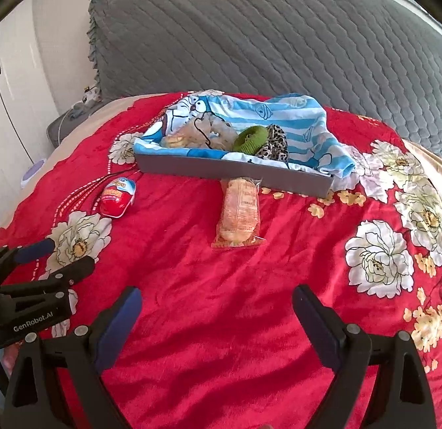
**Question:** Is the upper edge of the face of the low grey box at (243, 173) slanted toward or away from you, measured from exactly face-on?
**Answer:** Toward me.

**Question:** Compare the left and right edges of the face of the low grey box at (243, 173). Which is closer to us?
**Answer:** The right edge.

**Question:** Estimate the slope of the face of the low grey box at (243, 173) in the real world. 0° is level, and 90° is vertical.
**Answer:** 88 degrees.

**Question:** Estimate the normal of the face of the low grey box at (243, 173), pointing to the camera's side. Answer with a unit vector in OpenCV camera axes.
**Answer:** (-0.28, 0.76, -0.58)

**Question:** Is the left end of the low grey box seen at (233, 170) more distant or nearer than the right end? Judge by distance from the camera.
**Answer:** More distant.

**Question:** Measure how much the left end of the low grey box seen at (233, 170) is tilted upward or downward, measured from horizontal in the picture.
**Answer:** Upward by 8 degrees.

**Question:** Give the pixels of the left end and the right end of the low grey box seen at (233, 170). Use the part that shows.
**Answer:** (134, 162) and (331, 189)

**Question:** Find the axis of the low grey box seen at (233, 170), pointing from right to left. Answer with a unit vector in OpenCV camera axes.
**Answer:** (-0.96, -0.17, 0.23)

